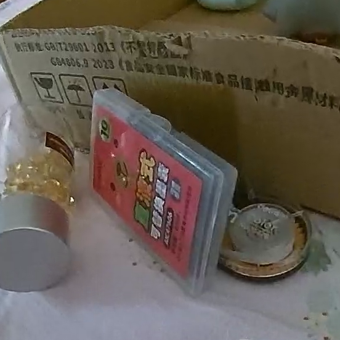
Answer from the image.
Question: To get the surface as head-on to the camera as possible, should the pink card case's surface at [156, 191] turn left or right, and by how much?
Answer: Turn it right by 58°.

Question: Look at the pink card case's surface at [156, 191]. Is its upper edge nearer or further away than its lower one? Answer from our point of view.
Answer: Nearer.

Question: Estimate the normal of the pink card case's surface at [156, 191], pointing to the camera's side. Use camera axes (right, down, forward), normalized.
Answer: (-0.81, 0.19, -0.55)

